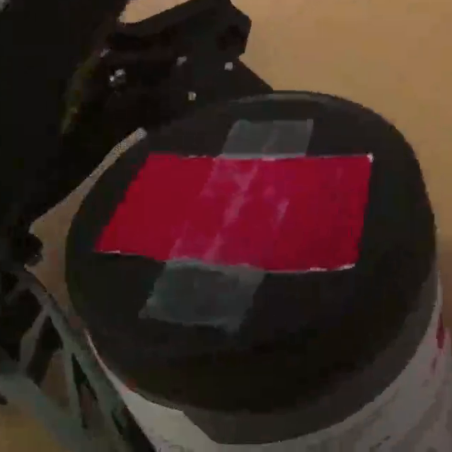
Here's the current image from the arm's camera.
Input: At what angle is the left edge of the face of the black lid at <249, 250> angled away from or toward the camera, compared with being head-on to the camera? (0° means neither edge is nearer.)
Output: Away by 17°
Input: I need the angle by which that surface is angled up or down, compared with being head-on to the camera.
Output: Up by 40°
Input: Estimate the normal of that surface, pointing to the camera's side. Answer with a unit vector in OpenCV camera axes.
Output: x=-0.24, y=-0.66, z=-0.72
